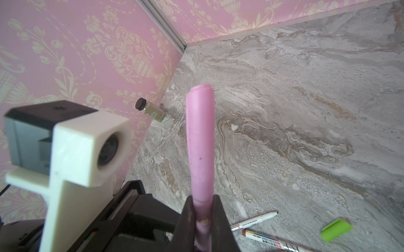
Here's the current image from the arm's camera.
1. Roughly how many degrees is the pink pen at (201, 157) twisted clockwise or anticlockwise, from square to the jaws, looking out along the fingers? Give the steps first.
Ends: upper (199, 84); lower (203, 251)
Axis, lower to upper (right, down, forward): [-0.02, -0.95, -0.31]
Fingers: [0.00, -0.47, 0.88]
Result: anticlockwise by 1°
